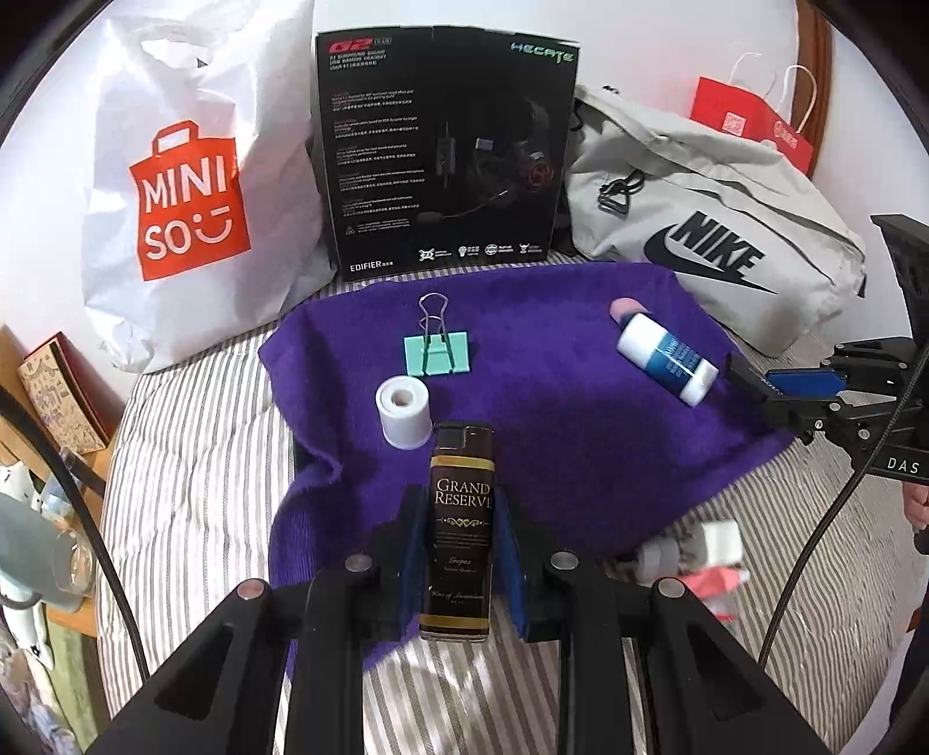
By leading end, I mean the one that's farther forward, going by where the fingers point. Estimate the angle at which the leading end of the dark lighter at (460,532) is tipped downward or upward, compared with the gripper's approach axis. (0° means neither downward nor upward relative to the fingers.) Upward by 45 degrees.
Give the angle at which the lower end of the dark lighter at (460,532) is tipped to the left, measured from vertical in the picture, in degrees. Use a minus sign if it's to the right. 2
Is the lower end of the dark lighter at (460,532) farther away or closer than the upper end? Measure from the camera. Closer.
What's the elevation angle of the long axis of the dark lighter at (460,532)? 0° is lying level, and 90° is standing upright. 7 degrees.
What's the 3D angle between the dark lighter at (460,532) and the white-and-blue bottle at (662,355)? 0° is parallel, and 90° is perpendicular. 42 degrees.
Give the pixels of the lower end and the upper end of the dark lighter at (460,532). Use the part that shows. (456,641) and (464,422)
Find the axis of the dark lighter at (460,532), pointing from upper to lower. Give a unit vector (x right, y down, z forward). (-0.03, 0.83, -0.55)
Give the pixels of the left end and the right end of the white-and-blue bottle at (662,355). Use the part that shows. (616,317) and (706,394)
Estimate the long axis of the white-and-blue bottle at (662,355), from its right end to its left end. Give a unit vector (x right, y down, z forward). (-0.64, -0.62, 0.45)
